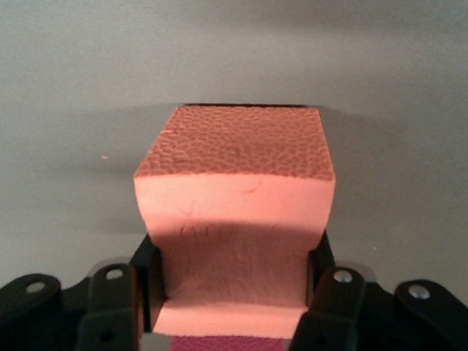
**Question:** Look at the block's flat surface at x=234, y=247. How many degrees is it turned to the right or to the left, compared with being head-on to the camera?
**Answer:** 5 deg left

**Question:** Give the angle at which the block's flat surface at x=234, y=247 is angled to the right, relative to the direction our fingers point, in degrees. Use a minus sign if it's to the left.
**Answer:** -1

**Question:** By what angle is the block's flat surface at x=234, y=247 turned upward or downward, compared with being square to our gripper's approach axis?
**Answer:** 16 deg down

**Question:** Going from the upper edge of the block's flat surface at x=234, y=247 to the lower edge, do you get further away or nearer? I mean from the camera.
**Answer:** Further away

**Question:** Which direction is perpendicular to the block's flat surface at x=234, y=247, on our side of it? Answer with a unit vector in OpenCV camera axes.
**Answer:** x=-0.07, y=0.52, z=-0.85

